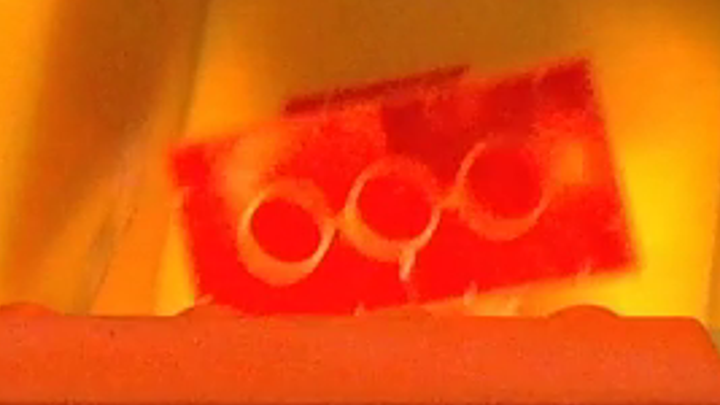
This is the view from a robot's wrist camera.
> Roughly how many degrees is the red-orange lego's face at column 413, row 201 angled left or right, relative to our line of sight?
left by 1°
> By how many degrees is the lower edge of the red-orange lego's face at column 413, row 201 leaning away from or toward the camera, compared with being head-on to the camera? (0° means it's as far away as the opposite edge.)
away by 3°
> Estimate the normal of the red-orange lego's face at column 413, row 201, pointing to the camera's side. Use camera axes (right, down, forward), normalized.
[-0.07, 0.05, -1.00]
